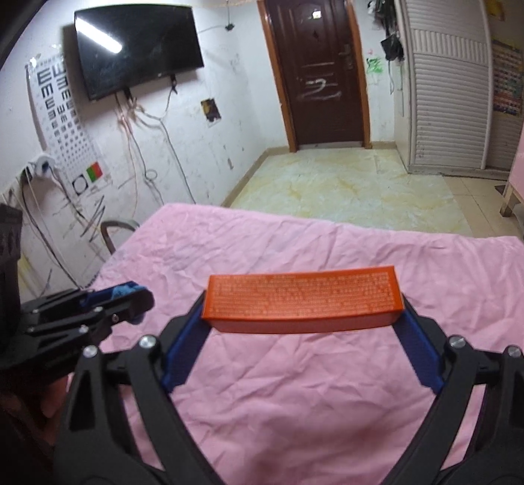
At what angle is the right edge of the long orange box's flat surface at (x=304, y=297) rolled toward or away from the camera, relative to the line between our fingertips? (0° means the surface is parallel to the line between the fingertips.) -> Toward by 3 deg.
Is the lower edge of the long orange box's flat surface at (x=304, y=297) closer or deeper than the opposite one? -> Closer.
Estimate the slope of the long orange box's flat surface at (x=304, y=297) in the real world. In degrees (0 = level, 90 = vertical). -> 13 deg.
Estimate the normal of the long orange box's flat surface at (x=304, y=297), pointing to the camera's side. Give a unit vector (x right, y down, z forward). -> x=-0.19, y=-0.58, z=-0.79
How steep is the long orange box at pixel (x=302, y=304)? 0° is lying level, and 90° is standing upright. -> 6 deg.
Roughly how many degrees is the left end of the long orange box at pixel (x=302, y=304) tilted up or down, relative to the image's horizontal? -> Down by 4 deg.
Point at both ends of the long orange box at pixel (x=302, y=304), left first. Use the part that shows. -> (x=202, y=305) and (x=402, y=293)
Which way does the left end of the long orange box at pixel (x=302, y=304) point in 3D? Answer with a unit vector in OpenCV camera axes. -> x=-0.98, y=0.07, z=0.19
